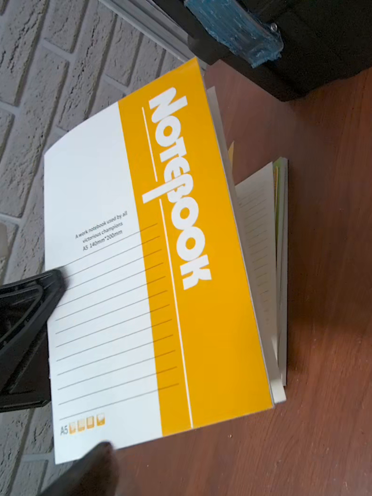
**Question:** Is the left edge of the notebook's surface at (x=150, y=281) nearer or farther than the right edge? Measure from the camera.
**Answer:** farther

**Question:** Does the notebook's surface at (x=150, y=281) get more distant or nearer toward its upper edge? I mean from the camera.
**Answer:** more distant

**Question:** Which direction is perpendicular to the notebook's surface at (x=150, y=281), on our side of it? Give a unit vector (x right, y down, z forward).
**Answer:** [-0.58, -0.26, -0.77]

